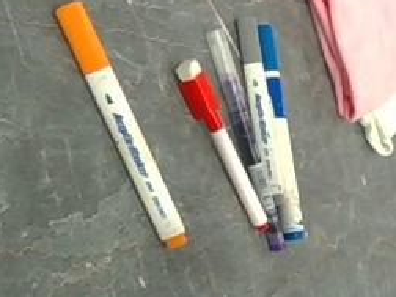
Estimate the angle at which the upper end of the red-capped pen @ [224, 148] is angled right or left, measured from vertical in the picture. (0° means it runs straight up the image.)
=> Left by 25°
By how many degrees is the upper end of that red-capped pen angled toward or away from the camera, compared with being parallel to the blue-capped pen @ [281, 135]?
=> Toward by 34°
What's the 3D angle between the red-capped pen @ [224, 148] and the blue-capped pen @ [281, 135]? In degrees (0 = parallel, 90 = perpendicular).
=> 38°
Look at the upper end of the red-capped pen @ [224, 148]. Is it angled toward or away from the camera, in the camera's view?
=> Toward
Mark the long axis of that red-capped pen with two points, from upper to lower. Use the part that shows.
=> [184, 62] and [263, 230]
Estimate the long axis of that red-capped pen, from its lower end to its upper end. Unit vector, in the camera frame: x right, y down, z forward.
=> x=-0.41, y=-0.83, z=-0.38
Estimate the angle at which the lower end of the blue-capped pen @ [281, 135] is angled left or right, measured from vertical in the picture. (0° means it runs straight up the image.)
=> Right by 8°
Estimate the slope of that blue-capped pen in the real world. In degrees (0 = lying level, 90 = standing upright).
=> 0°
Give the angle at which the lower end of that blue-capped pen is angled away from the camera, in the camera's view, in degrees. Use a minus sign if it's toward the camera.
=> -12
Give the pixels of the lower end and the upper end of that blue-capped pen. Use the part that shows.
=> [295, 241] and [266, 23]
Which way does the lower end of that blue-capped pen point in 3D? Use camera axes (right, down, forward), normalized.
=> x=0.12, y=0.97, z=-0.19
